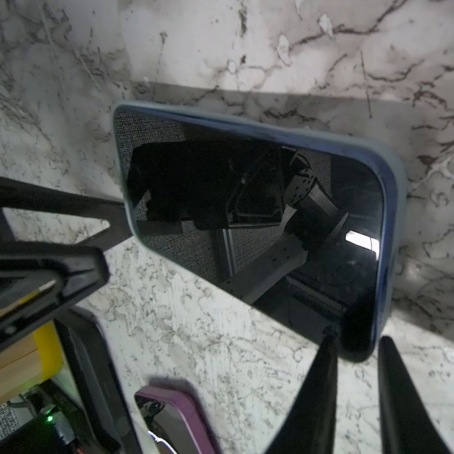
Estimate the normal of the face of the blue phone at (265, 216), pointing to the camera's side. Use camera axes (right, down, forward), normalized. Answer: (-0.74, 0.31, -0.60)
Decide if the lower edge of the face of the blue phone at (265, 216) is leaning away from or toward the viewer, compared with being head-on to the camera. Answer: Away
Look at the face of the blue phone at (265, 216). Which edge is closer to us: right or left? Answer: Right
